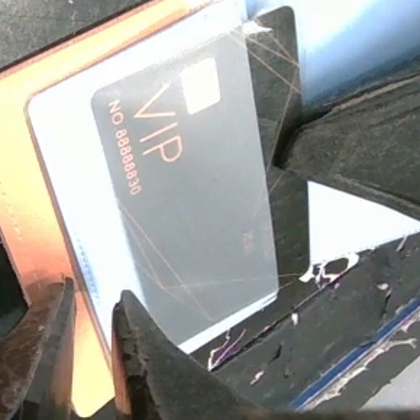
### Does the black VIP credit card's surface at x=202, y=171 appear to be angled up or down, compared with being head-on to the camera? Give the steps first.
Normal (right, down, forward): x=0.60, y=0.44, z=-0.66
Result: down

